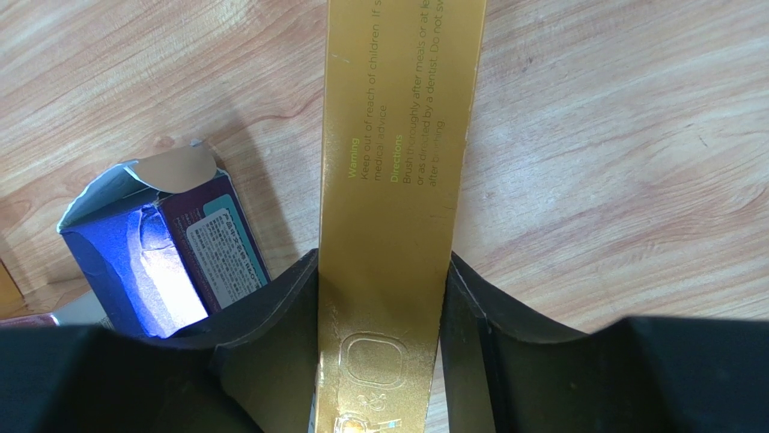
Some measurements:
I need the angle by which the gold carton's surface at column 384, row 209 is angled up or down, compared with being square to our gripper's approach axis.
33° up
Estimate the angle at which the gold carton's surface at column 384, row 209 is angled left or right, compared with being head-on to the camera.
3° left
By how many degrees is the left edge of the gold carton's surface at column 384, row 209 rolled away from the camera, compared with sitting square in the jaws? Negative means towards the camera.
3
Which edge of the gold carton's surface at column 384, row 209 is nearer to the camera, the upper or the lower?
Upper
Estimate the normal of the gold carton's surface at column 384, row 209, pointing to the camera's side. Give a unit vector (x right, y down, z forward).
x=-0.05, y=0.30, z=-0.95
